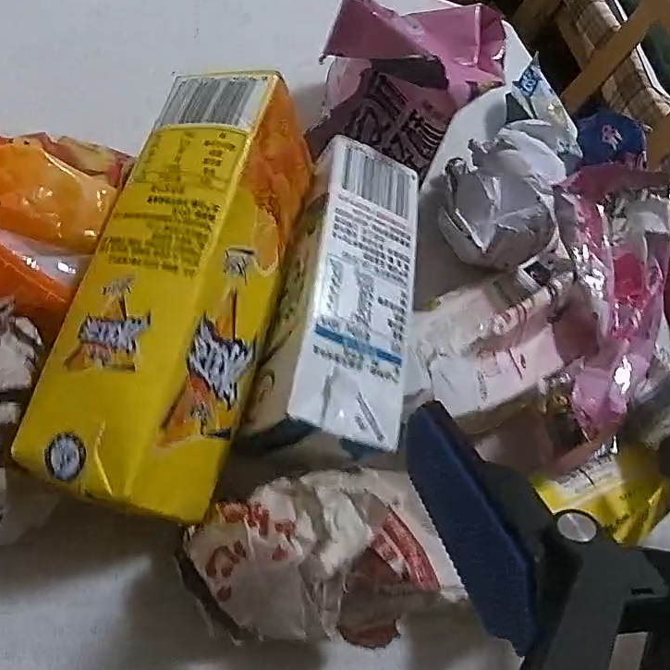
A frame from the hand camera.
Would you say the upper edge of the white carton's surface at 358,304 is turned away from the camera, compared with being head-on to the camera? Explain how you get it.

Normal (right, down, forward): x=0.49, y=-0.33, z=-0.81
Result: Yes.

